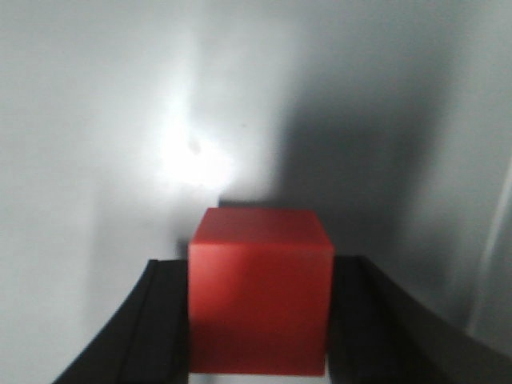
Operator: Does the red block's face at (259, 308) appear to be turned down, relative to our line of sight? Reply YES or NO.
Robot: YES
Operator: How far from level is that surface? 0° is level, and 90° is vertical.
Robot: 5 degrees
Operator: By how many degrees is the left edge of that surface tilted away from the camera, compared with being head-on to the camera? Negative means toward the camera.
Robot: -2
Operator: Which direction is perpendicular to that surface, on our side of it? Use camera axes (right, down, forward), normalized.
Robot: [0.02, 0.20, -0.98]
